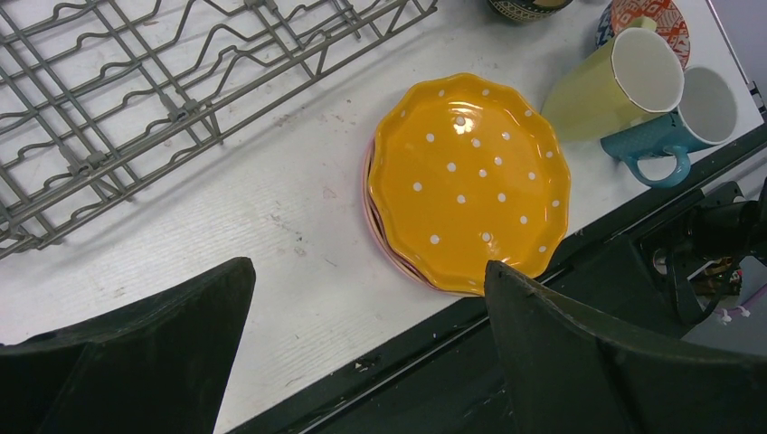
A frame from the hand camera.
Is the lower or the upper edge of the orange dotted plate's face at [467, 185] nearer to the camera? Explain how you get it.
Normal (right, down, forward): (0.29, -0.13, -0.95)
Result: the lower edge
